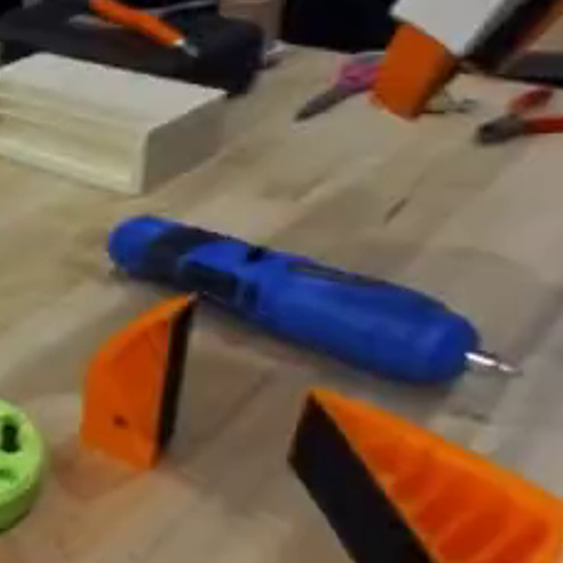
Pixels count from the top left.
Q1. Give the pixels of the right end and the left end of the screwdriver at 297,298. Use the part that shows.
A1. 514,377 and 112,231

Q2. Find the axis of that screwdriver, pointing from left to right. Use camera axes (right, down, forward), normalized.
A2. x=0.86, y=0.34, z=-0.38

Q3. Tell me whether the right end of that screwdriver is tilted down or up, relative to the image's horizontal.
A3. Down.

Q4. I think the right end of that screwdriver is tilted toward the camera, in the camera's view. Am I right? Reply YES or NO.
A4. YES

